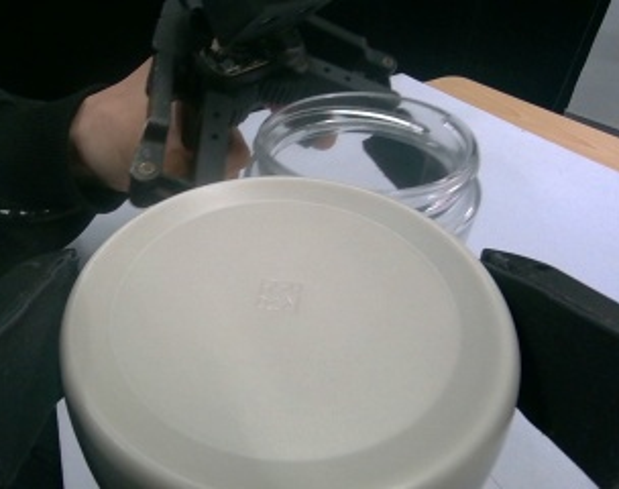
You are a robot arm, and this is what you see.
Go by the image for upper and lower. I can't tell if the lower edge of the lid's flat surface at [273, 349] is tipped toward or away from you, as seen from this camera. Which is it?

Toward me.

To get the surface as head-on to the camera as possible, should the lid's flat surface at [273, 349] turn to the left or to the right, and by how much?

Turn it to the left by 2°.

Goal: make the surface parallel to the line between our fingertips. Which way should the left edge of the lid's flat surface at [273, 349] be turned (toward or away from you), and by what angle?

Turn it toward me by 2°.

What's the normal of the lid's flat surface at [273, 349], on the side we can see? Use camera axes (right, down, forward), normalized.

(0.09, -0.71, -0.70)

